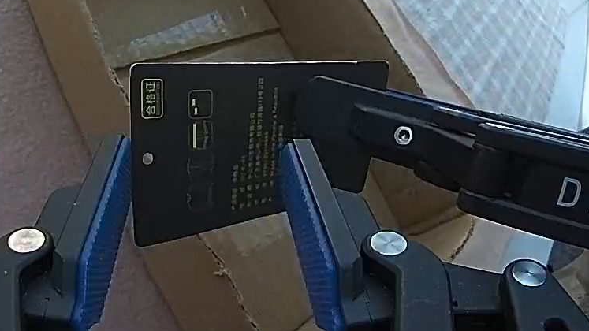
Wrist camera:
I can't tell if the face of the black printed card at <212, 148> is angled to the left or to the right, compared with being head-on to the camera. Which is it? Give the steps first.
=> Normal (right, down, forward): [0.58, 0.29, -0.76]
Result: right
